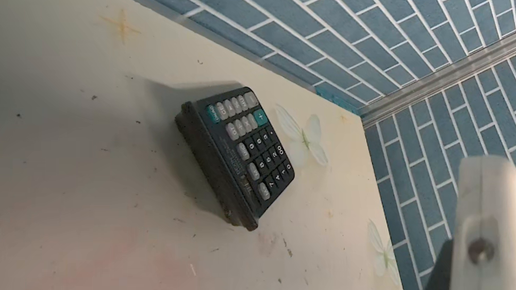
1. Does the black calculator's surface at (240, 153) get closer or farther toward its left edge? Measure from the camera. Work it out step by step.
Normal (right, down, forward): [0.80, -0.39, -0.45]
Result: closer
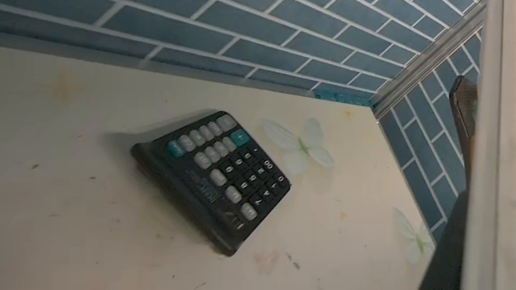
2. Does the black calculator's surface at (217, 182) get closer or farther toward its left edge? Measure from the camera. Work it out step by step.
Normal (right, down, forward): [0.63, -0.58, -0.51]
Result: closer
